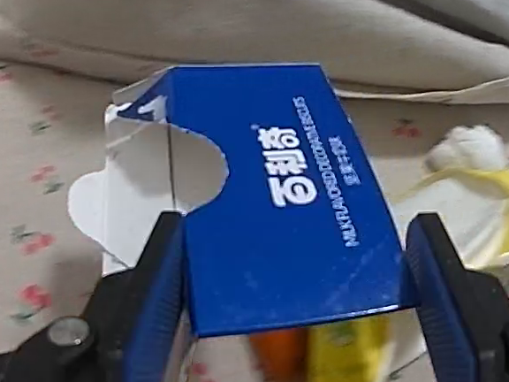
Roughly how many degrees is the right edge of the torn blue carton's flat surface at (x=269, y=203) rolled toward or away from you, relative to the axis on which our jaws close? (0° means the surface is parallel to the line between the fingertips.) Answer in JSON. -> {"direction": "away", "degrees": 7}
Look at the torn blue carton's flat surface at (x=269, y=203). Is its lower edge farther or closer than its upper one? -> Closer
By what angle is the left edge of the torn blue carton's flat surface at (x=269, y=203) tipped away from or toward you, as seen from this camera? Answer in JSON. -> {"direction": "toward", "degrees": 7}
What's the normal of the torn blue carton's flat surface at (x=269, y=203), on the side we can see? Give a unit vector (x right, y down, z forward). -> x=0.07, y=-0.60, z=-0.80
